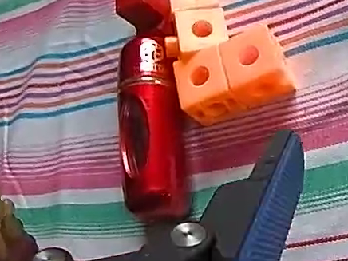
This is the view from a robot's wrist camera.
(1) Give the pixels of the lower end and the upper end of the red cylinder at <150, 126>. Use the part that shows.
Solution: <162, 218> and <144, 33>
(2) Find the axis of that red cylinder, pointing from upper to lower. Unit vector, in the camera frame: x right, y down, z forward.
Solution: (0.09, 0.92, -0.39)
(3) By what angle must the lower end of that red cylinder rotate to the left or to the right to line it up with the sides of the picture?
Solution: turn it 5 deg left
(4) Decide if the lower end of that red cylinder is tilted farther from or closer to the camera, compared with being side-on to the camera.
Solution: closer
